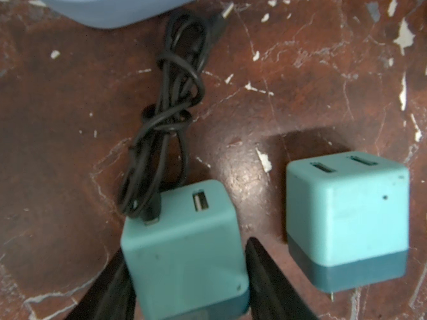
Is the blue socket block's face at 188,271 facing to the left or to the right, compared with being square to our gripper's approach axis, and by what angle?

5° right

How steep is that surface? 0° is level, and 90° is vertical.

2°

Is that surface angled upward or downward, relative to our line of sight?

down

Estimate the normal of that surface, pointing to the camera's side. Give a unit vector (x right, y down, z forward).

[0.19, 0.29, -0.94]

